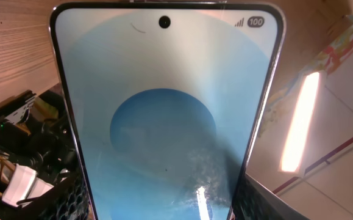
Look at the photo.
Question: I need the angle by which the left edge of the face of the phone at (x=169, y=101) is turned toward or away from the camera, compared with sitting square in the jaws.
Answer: 3° away from the camera

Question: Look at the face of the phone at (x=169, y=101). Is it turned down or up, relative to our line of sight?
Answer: down

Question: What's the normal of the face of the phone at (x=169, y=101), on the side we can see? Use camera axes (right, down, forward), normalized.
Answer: (0.02, 0.43, -0.90)

